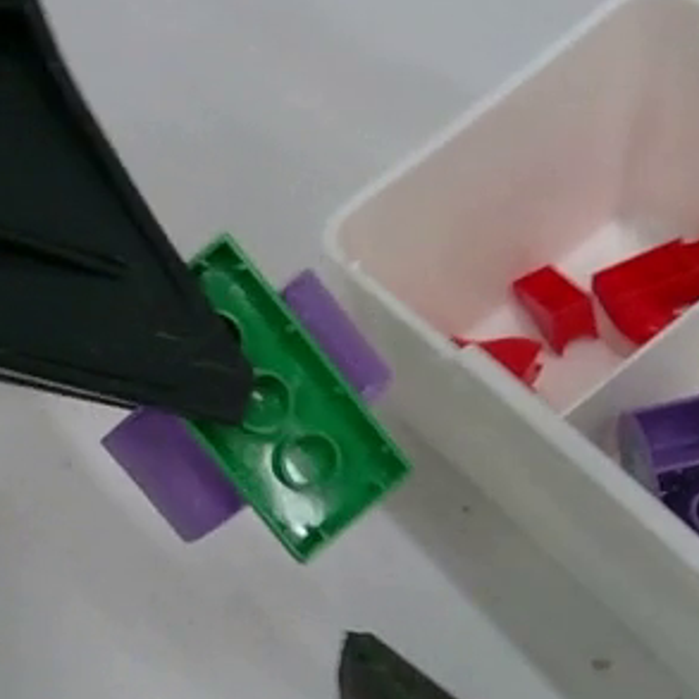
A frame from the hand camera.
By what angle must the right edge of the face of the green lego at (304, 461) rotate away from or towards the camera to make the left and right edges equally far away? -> turn it towards the camera by 13°
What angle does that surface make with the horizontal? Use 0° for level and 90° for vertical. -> 36°
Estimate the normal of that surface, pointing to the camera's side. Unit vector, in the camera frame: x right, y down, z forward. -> (0.26, -0.14, -0.95)
